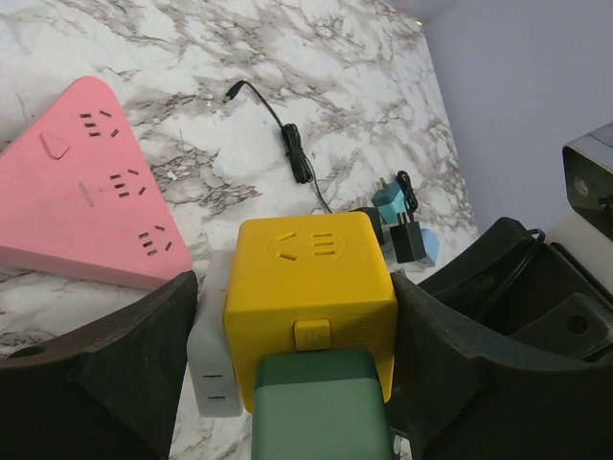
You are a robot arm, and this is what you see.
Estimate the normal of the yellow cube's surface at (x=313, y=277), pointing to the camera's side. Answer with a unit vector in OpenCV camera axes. x=-0.03, y=-0.80, z=-0.59
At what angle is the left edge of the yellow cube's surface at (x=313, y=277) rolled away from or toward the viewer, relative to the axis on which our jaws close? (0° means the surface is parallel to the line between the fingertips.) 1° away from the viewer.
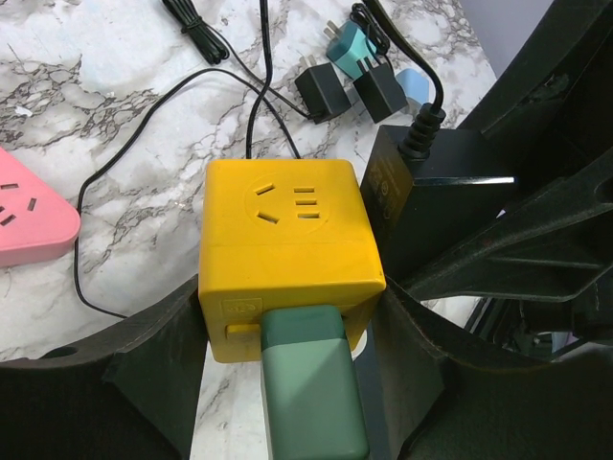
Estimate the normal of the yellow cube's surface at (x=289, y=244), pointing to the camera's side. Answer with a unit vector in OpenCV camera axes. x=0.10, y=-0.64, z=-0.77
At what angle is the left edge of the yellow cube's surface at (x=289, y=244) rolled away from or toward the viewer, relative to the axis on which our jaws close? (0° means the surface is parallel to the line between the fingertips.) 6° toward the viewer.
